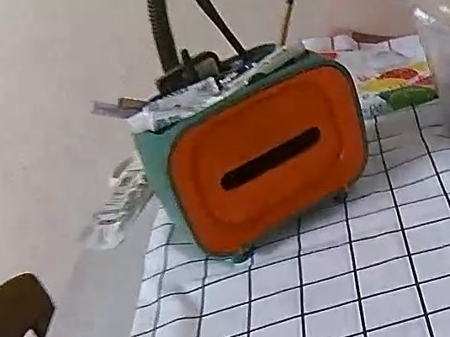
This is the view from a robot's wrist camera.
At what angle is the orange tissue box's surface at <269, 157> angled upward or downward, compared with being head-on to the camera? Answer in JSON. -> {"direction": "down", "degrees": 14}
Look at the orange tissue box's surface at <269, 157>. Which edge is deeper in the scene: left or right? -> the right edge
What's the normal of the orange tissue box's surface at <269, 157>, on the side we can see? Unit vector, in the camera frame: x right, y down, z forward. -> [0.32, 0.22, -0.92]
